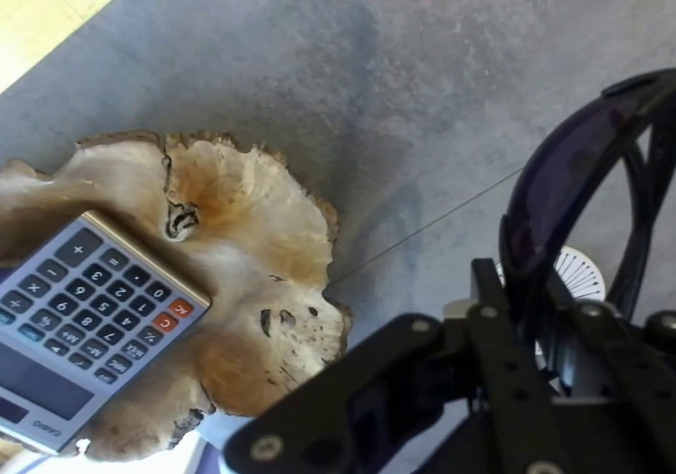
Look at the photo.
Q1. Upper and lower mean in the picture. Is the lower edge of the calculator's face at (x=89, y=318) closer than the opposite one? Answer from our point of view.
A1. No

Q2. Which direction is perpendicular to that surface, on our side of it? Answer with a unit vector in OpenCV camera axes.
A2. x=0.24, y=0.27, z=-0.93

